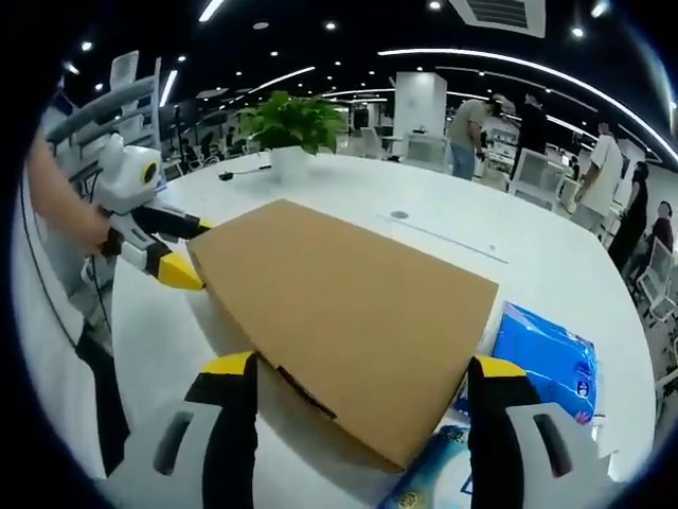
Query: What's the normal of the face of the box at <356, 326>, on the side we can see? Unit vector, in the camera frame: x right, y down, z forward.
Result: [-0.05, -0.83, -0.56]
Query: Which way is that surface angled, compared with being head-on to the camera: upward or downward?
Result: up
